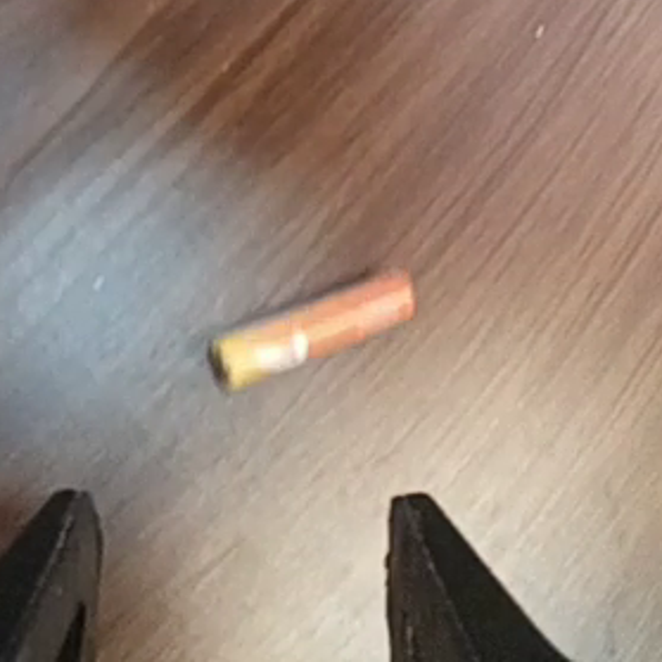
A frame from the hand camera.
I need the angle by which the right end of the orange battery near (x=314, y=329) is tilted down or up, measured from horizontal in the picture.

22° up

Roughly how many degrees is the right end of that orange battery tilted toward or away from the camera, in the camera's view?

24° away from the camera

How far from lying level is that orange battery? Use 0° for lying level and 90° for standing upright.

2°

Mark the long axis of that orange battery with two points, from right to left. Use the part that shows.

(x=414, y=287) and (x=214, y=368)

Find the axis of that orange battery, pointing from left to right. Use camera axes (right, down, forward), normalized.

(0.84, -0.35, 0.41)

